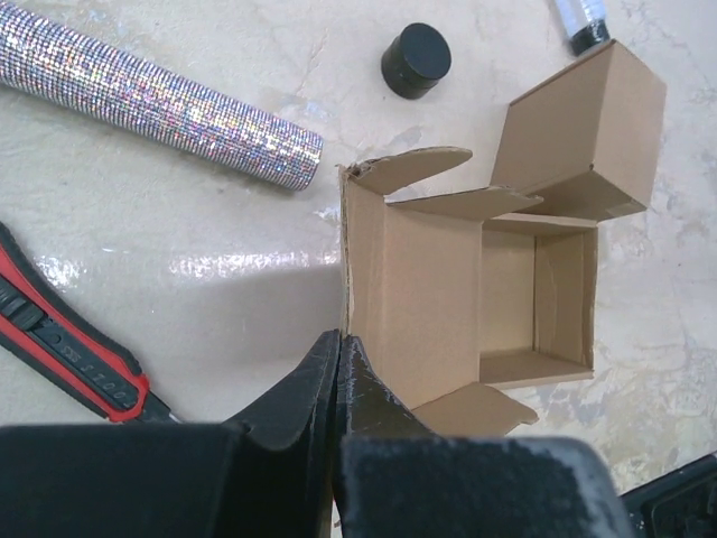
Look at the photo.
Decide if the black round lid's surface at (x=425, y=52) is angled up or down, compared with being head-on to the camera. up
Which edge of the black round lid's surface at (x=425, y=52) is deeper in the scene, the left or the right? the right edge
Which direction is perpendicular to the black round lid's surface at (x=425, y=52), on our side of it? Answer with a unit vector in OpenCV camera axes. [0.40, -0.13, -0.91]
